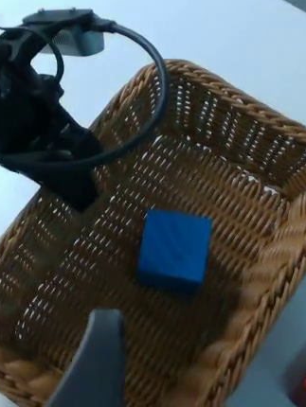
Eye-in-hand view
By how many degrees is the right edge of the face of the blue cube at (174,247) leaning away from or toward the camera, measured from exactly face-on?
3° away.
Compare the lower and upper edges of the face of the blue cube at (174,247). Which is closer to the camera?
Lower.
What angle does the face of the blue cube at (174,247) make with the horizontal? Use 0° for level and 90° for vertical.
1°.
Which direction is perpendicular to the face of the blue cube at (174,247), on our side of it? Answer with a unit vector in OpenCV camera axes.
(0.02, -0.49, -0.87)
